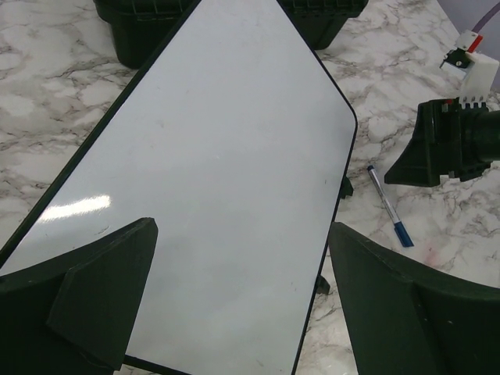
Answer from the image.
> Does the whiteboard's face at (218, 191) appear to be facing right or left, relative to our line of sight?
right
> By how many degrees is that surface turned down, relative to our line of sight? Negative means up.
-7
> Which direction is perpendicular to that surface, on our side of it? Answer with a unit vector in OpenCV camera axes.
[0.68, -0.11, -0.72]
